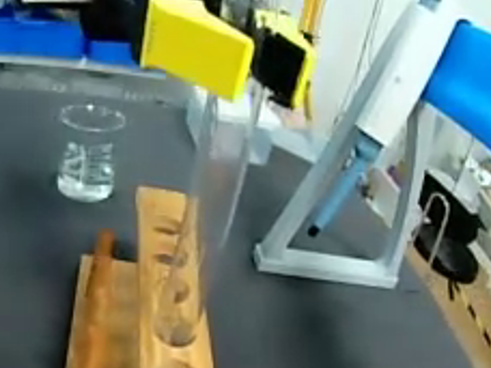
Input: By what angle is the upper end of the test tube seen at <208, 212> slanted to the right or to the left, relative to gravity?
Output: 0°
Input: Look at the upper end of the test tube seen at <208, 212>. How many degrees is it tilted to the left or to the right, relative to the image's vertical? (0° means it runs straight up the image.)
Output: Right by 16°
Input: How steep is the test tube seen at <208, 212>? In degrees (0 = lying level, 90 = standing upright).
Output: 85°
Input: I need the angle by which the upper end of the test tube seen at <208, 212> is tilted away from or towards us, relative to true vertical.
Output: Away by 5°
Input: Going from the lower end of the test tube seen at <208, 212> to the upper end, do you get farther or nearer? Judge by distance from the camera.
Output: Nearer
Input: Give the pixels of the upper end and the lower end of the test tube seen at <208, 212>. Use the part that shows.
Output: <241, 79> and <166, 344>
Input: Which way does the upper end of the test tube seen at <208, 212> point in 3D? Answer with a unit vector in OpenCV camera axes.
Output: (0.28, -0.90, -0.34)
